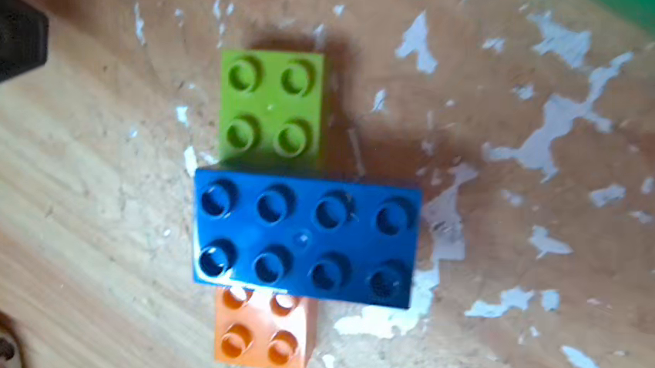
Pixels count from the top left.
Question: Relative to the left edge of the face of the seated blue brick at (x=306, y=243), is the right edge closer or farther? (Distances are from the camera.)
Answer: Closer

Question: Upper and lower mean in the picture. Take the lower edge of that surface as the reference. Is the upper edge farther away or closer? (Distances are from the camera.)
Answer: Closer

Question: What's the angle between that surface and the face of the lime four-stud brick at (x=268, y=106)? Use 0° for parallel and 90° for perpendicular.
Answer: 3 degrees

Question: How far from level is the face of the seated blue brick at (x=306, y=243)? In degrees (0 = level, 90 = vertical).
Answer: 2 degrees

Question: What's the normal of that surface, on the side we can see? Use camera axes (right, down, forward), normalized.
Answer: [-0.18, 0.07, -0.98]

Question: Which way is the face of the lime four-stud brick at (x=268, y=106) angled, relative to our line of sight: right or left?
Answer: Left

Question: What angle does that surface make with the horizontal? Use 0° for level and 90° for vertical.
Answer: 1 degree

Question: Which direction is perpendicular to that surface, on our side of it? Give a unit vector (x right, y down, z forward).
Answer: [-0.14, 0.11, -0.98]

